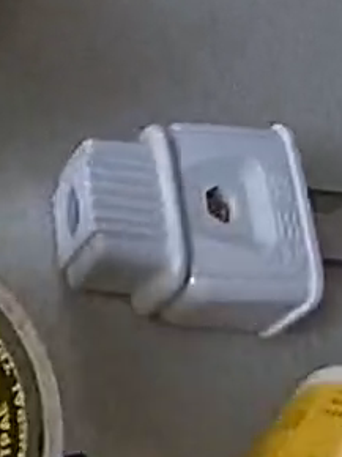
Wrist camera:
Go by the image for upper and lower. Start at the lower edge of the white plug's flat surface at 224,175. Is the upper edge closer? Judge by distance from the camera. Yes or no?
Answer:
no
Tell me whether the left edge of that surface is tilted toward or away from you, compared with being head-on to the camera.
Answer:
toward me
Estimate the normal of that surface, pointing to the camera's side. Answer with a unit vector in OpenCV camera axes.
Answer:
(0.40, -0.39, -0.83)
